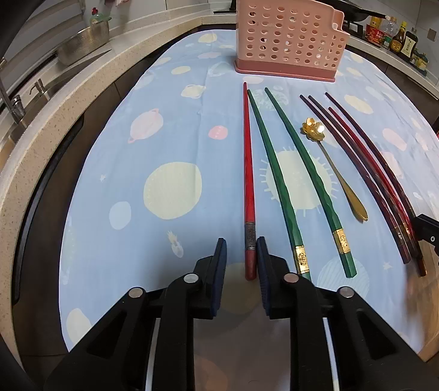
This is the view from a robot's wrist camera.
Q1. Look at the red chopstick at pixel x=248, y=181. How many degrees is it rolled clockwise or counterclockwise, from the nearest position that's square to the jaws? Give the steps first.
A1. Ends: upper x=244, y=82; lower x=251, y=280
Axis, lower to upper (right, down, forward): x=0.05, y=-0.89, z=0.46
Fingers: x=0.10, y=-0.27, z=0.96
Result: 0°

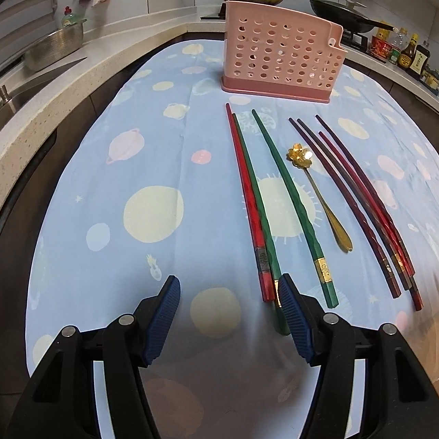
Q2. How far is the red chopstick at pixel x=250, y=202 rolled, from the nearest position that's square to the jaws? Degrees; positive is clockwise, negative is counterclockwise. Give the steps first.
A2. Ends: upper x=226, y=103; lower x=269, y=302
Axis, lower to upper (right, down, forward): x=-0.11, y=-0.87, z=0.49
Fingers: x=0.03, y=-0.25, z=0.97
Result: -10

